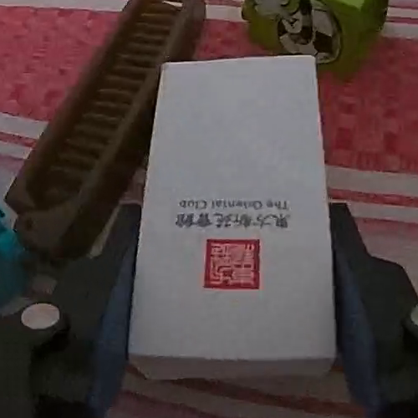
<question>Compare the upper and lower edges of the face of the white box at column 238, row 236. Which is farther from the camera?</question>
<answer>upper</answer>
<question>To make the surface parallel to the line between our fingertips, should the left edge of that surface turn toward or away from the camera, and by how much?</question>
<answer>turn it 4° toward the camera</answer>
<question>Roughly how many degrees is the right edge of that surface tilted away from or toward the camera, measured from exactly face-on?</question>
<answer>4° toward</answer>
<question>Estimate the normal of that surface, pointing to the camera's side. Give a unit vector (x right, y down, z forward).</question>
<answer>x=-0.11, y=-0.44, z=-0.89</answer>
